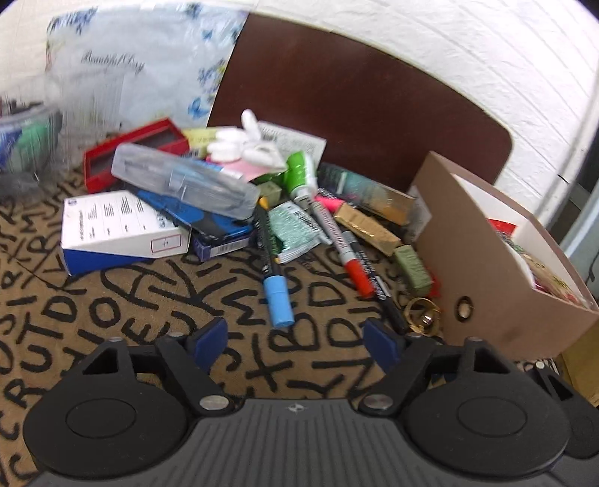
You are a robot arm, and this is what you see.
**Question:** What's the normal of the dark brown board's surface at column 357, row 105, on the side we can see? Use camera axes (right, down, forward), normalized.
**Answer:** [-0.09, 0.56, -0.82]

